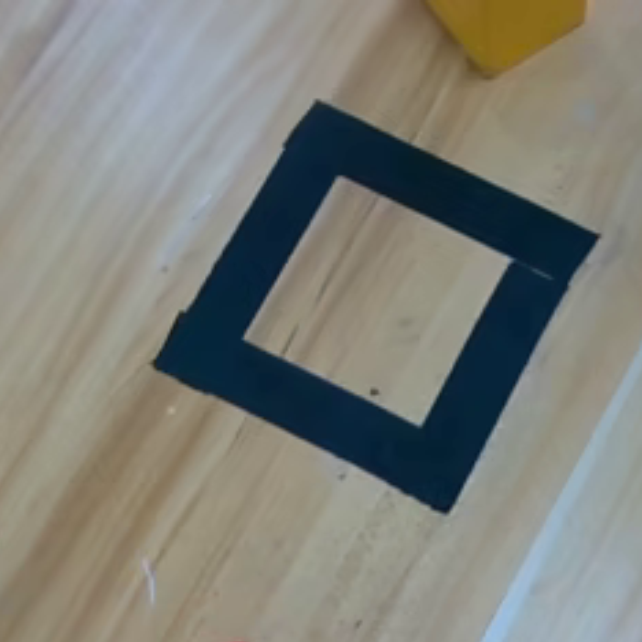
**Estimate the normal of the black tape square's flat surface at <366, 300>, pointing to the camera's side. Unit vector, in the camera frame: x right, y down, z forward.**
(-0.17, -0.45, -0.88)

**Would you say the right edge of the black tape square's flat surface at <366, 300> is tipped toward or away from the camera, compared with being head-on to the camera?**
Toward.

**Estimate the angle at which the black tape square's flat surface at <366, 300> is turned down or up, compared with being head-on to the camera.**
Up by 28°.

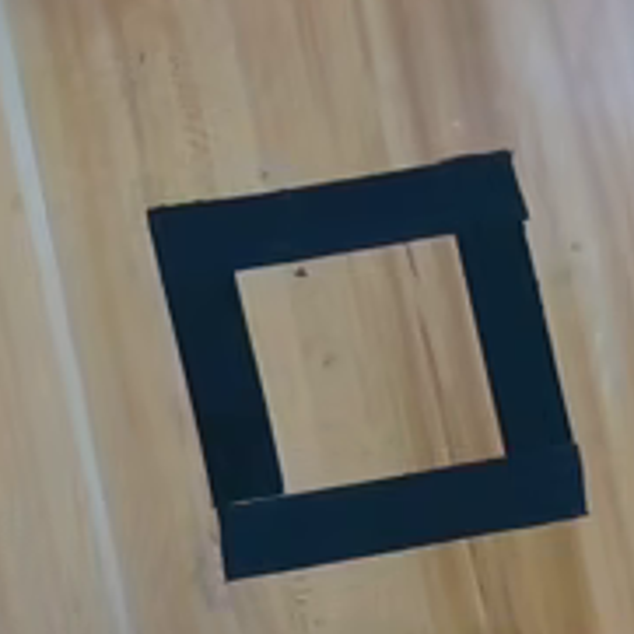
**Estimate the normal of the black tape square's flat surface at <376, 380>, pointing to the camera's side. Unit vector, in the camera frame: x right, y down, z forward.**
(0.31, -0.30, -0.90)

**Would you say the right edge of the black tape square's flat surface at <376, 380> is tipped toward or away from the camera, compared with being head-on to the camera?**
Away.

